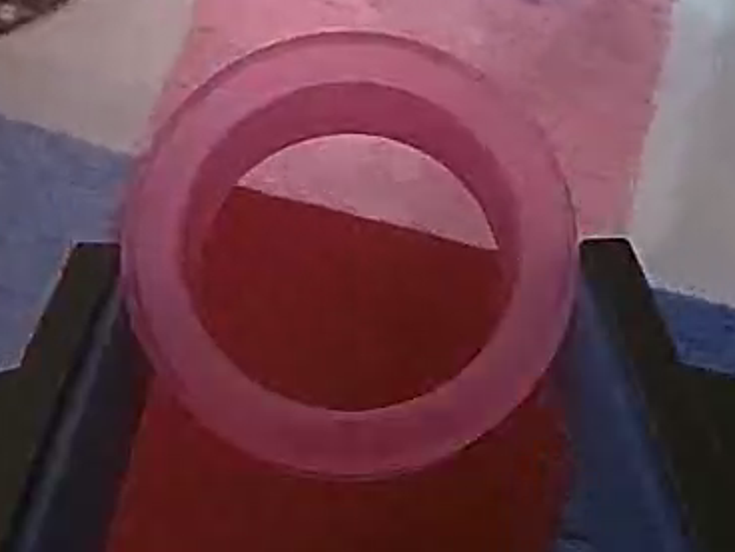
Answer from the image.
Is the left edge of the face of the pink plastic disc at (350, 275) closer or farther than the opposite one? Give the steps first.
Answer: Normal (right, down, forward): (-0.19, -0.28, -0.94)
Result: farther
